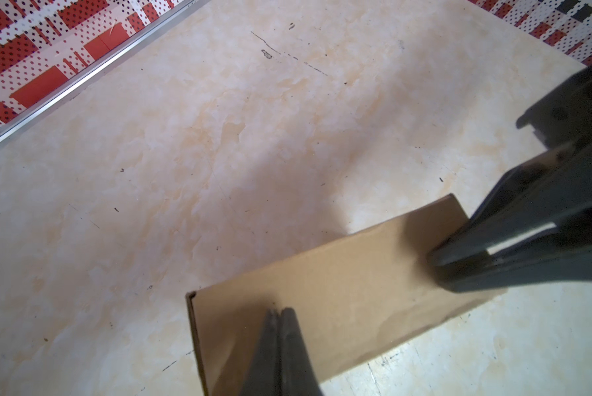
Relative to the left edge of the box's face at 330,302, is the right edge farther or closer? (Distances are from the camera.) Farther
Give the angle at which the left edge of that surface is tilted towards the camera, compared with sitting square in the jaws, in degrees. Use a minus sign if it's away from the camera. 4
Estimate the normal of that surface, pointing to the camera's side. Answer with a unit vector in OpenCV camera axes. x=0.15, y=-0.34, z=-0.93
